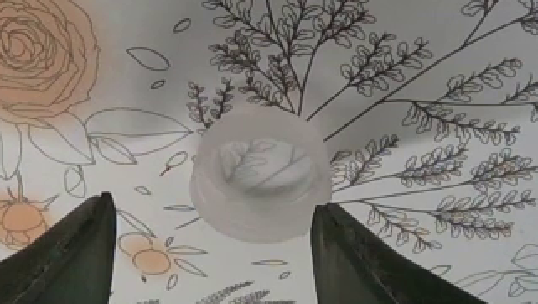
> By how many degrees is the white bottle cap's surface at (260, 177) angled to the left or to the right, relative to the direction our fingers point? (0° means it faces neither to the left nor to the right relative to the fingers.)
6° left
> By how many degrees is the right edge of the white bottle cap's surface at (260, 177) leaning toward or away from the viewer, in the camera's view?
4° toward
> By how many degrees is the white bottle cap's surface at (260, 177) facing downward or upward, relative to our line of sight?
38° down
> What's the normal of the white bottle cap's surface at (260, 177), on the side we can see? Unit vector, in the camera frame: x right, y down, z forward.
x=-0.05, y=0.59, z=-0.81
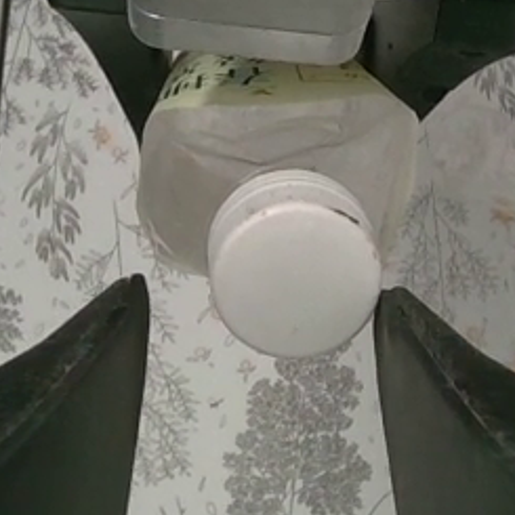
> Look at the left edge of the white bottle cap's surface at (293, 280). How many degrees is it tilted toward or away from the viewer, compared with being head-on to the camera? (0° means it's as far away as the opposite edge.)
5° toward
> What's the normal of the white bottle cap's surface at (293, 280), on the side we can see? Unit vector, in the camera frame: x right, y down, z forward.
x=0.04, y=0.39, z=-0.92
